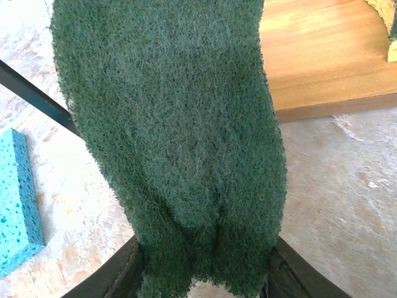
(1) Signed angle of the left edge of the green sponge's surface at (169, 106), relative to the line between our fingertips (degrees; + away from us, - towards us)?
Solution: 0
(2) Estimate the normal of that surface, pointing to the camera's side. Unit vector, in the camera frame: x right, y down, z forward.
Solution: x=-0.03, y=0.15, z=-0.99
